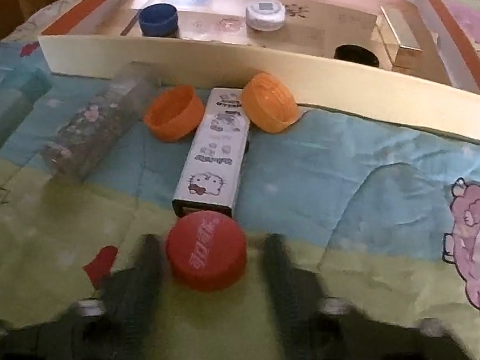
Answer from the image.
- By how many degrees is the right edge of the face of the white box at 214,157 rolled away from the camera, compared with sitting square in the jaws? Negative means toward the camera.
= -4
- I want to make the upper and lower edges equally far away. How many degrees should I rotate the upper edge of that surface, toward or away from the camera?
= turn it toward the camera by 41 deg
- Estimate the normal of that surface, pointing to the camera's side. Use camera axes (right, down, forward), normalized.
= (-0.01, -0.61, -0.80)
